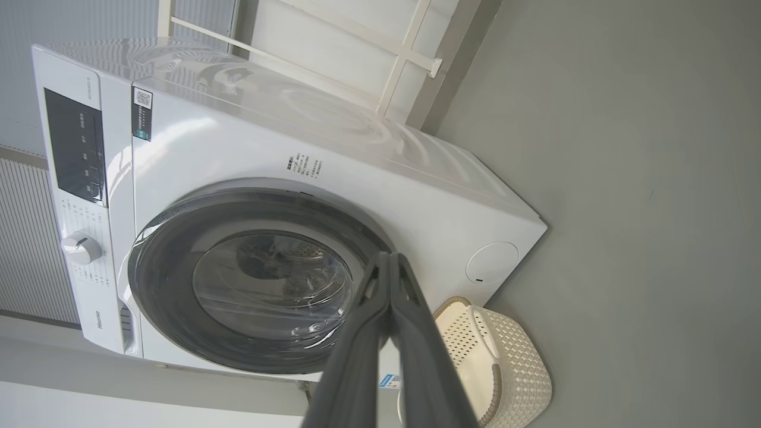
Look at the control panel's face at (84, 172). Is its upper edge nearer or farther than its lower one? nearer
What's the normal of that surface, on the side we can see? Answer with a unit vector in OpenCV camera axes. (0.04, 0.49, -0.87)
